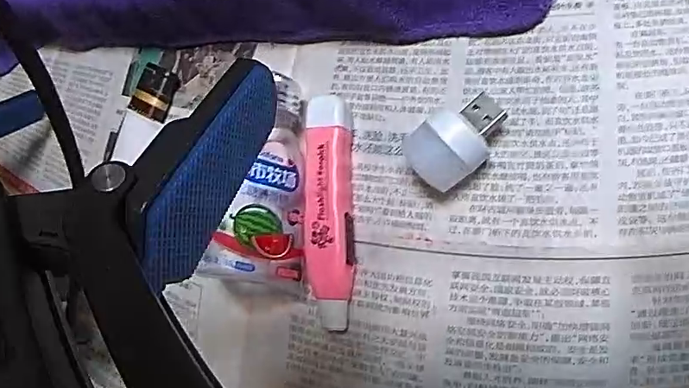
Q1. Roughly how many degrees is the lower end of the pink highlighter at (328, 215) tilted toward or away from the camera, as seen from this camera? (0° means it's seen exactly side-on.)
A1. Toward by 8 degrees.

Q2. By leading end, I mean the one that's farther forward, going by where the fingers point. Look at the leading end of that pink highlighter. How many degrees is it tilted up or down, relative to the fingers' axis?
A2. Up by 36 degrees.

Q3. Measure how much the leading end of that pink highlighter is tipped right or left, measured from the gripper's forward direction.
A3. Left by 8 degrees.

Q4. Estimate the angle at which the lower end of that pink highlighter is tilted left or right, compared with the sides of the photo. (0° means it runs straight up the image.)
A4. Right by 2 degrees.

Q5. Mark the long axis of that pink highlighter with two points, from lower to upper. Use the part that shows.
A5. (335, 332) and (328, 96)

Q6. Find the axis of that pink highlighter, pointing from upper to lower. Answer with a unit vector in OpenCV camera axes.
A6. x=0.00, y=0.99, z=-0.17

